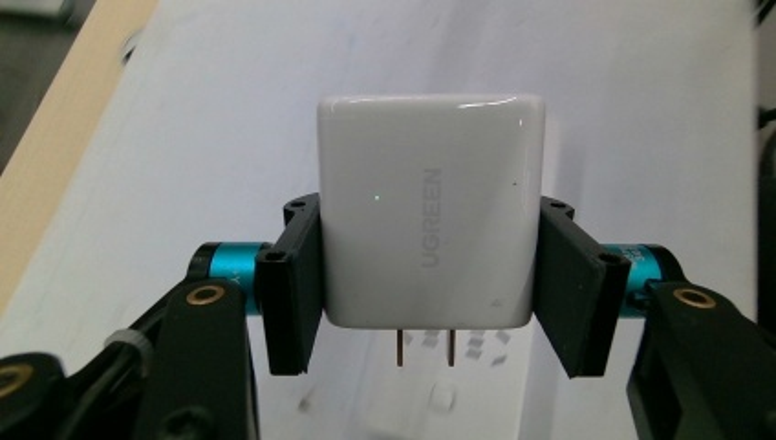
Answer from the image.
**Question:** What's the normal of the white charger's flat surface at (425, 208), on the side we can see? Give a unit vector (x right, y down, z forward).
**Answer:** x=-0.06, y=0.22, z=-0.97

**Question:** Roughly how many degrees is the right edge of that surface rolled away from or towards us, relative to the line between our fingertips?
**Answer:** Towards by 3 degrees.

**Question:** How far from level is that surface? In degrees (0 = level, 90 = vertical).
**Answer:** 30 degrees.

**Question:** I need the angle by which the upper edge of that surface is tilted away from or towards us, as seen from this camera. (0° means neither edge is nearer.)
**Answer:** Towards by 11 degrees.

